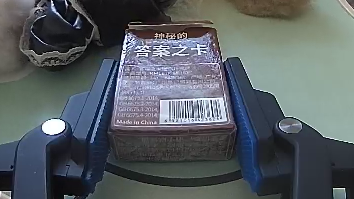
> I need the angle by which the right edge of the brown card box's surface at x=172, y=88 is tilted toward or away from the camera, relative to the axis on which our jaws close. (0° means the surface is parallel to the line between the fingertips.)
Toward by 2 degrees
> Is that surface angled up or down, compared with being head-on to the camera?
Up
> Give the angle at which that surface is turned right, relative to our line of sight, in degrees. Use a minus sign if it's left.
-3
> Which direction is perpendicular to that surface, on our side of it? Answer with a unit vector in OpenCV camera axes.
[-0.03, -0.66, -0.75]
